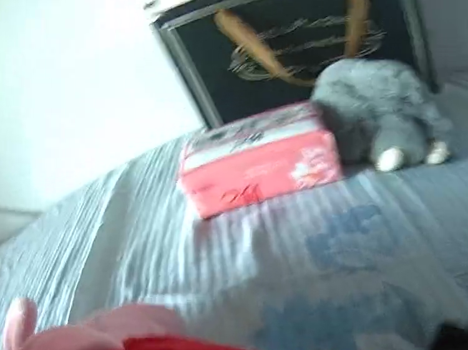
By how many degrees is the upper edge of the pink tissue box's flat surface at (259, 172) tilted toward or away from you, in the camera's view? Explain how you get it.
Normal (right, down, forward): [-0.04, 0.41, -0.91]
Result: toward by 24°

